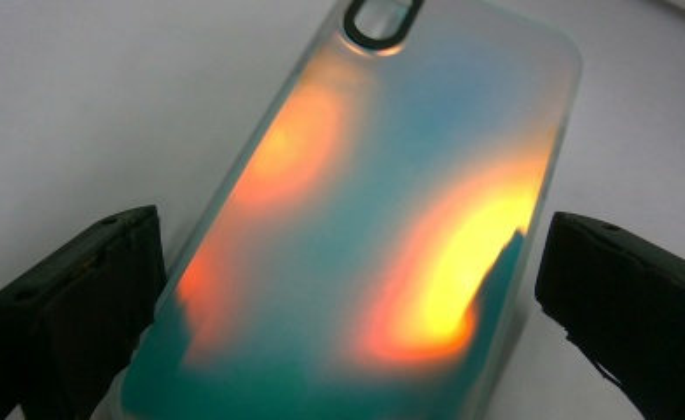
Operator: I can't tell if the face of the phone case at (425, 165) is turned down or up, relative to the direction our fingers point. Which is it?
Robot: Up.
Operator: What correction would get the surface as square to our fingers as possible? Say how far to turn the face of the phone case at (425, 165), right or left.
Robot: Turn it 7° left.
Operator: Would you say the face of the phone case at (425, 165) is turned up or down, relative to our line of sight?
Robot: Up.
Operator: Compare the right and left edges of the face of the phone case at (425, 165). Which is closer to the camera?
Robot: Left.
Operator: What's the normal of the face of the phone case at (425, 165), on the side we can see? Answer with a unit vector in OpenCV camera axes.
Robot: [0.17, -0.32, -0.93]
